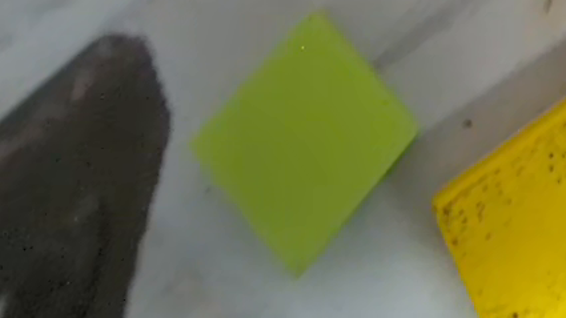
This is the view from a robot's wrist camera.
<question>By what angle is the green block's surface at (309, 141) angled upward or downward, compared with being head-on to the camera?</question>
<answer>5 degrees down</answer>
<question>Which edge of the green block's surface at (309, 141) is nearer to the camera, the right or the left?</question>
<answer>right</answer>
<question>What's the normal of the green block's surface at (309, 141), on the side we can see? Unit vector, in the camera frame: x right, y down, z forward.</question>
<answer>[-0.20, 0.10, -0.97]</answer>
